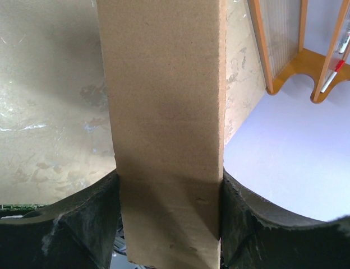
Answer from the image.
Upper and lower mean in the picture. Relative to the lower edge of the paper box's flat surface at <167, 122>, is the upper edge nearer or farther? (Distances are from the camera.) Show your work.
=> Normal (right, down, forward): (-0.23, 0.26, -0.94)
Result: nearer
